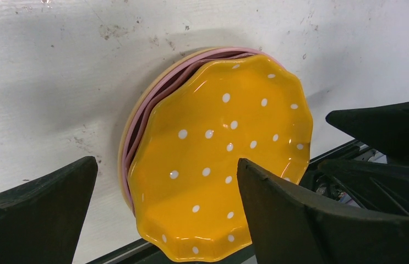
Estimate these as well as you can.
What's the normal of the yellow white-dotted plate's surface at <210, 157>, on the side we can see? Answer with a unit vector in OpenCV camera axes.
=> (0.53, 0.29, -0.80)
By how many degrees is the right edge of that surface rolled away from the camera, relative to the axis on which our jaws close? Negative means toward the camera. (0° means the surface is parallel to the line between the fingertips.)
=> 26
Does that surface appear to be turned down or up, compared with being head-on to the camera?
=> Down
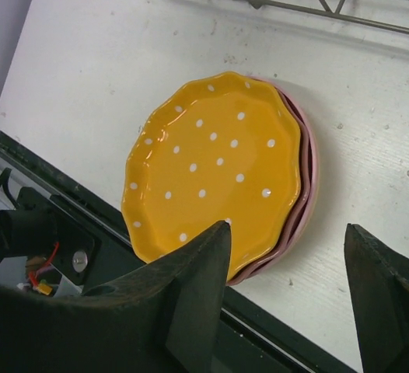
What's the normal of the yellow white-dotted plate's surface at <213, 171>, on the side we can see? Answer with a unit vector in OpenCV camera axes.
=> (-0.62, -0.21, -0.76)
